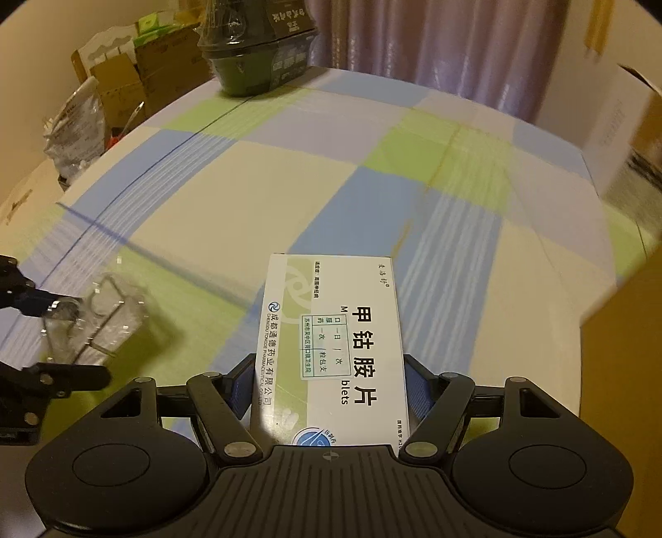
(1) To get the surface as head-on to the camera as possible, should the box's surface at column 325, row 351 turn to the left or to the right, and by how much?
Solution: 0°
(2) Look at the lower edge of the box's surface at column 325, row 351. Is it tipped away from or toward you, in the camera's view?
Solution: toward me
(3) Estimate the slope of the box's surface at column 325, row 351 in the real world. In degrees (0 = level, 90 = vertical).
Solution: 2°
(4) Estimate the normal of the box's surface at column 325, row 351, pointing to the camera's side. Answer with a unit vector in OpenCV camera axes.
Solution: (0.01, -0.62, -0.79)
